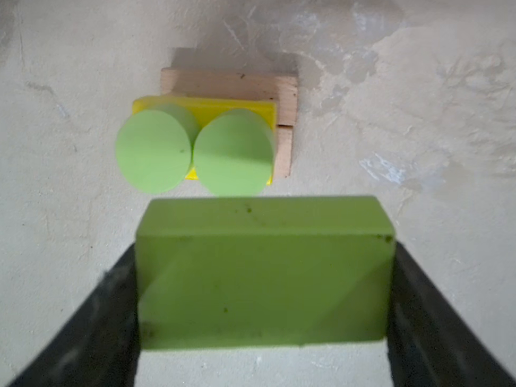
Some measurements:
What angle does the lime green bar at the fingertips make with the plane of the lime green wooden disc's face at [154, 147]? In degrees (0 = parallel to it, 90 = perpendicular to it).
9 deg

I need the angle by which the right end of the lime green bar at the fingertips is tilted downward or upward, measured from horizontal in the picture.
upward by 4 deg

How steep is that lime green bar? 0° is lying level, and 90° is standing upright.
8 deg

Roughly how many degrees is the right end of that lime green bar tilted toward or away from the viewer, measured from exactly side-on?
away from the viewer by 1 deg

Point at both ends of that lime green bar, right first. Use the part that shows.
[401, 266] and [131, 285]

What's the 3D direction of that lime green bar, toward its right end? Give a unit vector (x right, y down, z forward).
x=1.00, y=-0.05, z=0.00

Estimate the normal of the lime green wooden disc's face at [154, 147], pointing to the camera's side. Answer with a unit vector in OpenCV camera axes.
x=-0.14, y=0.36, z=-0.92

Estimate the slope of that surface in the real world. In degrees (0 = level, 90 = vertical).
1 deg

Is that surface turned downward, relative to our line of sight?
yes

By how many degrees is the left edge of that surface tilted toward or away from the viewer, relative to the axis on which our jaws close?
away from the viewer by 8 deg

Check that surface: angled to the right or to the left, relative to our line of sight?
to the left

